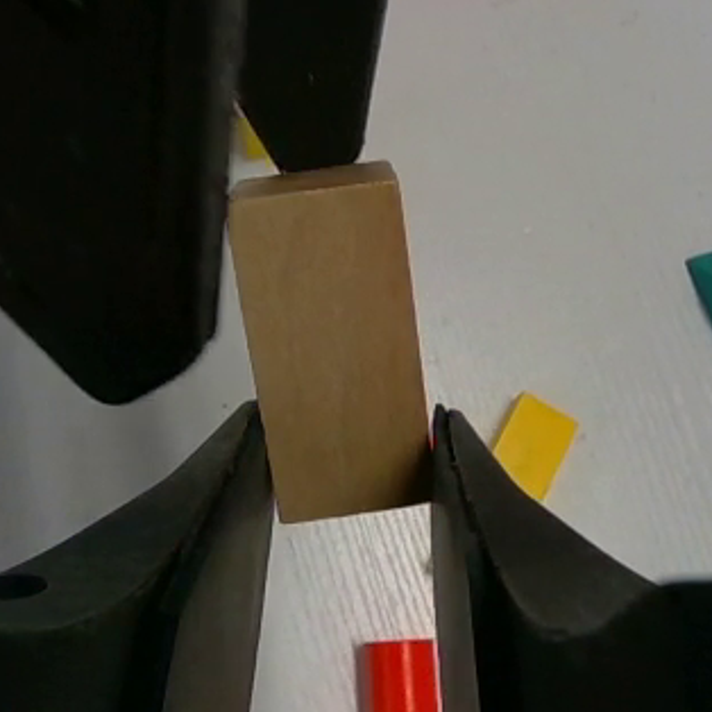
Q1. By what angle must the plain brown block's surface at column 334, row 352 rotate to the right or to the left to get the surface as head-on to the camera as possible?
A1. Turn it to the left by 4°.

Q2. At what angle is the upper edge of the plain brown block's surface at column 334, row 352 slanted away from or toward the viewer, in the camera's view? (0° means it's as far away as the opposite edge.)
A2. Toward the viewer by 17°.

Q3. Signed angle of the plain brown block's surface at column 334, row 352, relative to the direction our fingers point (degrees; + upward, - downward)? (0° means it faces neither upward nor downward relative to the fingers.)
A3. 35

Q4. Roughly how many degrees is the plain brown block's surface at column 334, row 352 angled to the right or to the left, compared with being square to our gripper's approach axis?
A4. To the right by 9°.

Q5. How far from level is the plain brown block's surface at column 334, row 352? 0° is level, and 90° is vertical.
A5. 35°.

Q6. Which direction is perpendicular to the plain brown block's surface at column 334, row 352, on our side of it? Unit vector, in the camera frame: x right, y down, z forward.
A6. x=0.09, y=0.30, z=-0.95

